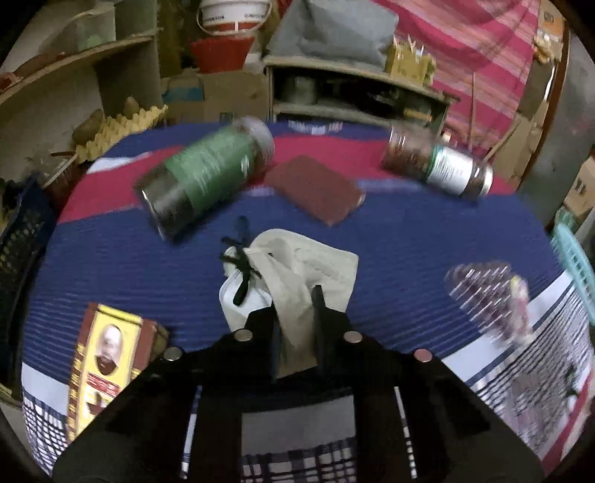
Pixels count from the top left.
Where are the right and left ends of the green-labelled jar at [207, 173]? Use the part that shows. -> [271, 133] and [148, 219]
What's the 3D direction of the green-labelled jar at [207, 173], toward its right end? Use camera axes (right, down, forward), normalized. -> (0.54, -0.65, 0.53)
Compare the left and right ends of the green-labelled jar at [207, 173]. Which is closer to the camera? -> The left end.
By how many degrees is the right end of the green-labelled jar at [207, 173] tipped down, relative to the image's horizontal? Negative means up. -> -35
